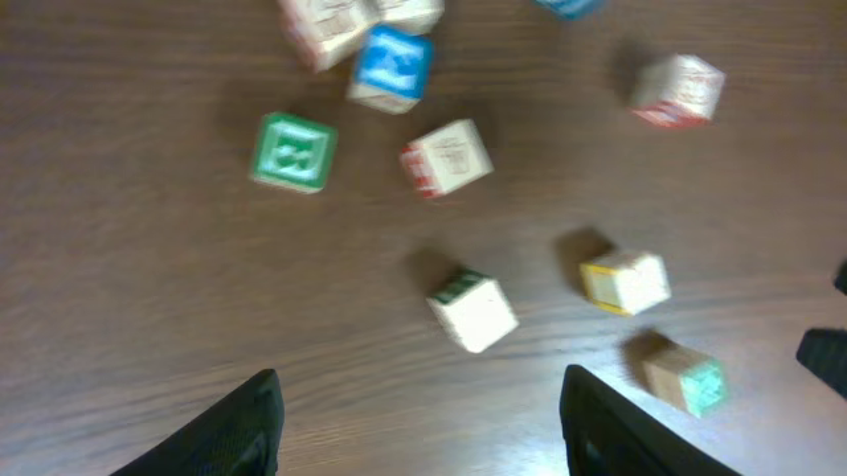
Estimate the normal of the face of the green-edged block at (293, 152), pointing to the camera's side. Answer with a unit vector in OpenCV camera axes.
(0.25, 0.05, -0.97)
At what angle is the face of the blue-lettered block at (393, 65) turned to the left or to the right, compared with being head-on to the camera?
12 degrees right.
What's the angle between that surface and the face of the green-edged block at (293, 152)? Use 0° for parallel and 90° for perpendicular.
1 degree.
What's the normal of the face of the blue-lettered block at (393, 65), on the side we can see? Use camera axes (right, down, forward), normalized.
(0.25, 0.07, -0.96)
